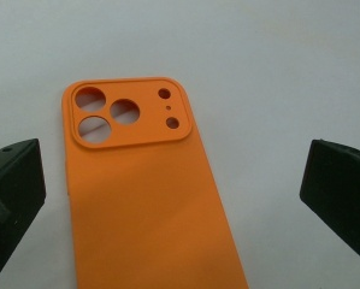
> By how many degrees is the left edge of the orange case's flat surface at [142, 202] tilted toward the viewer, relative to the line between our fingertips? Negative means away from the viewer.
9
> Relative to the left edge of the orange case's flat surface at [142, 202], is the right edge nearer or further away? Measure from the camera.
further away
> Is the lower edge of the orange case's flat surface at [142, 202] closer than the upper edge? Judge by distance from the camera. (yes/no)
yes
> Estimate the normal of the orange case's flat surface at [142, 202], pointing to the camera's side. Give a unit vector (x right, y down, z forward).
(0.27, -0.44, -0.85)
